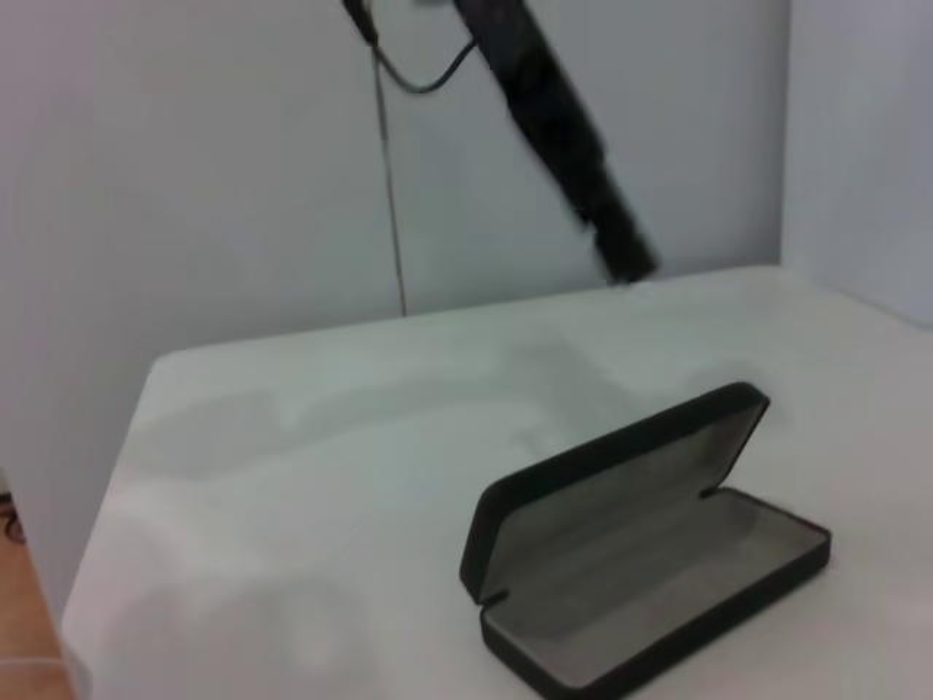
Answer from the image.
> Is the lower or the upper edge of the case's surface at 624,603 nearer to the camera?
Lower.
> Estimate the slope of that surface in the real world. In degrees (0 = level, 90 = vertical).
1°.
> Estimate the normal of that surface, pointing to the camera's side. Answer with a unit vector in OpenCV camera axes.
[-0.04, -0.93, -0.36]
